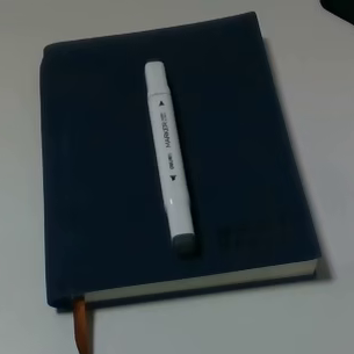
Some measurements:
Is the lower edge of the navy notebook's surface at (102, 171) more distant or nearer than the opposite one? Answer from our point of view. nearer
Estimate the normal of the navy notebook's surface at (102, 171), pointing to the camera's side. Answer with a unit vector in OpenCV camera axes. x=-0.06, y=-0.65, z=-0.76
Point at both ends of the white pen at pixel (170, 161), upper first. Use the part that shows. (153, 61) and (186, 256)
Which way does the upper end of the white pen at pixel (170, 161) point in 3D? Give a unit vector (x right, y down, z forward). x=-0.13, y=-0.73, z=0.67
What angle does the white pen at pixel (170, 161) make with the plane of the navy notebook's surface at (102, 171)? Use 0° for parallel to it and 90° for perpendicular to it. 1 degree
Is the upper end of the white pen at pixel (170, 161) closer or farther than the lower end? farther
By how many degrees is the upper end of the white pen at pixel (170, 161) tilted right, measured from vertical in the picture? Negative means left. -10
